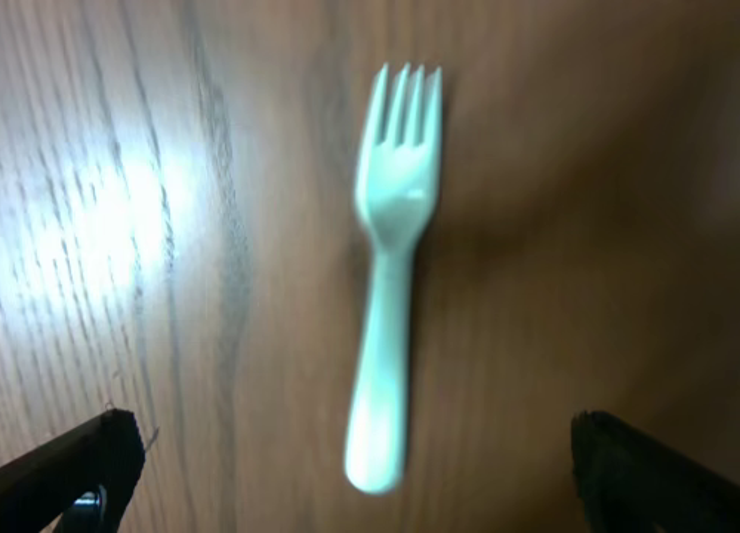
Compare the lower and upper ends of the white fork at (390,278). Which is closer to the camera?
upper
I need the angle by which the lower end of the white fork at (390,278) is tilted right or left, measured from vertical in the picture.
left by 4 degrees
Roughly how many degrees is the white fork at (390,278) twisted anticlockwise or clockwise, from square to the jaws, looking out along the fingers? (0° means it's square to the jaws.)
clockwise by 2 degrees
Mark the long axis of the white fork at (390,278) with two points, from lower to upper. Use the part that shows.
(373,493) and (406,65)
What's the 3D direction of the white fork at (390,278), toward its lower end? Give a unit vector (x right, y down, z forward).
(-0.06, 0.96, 0.28)
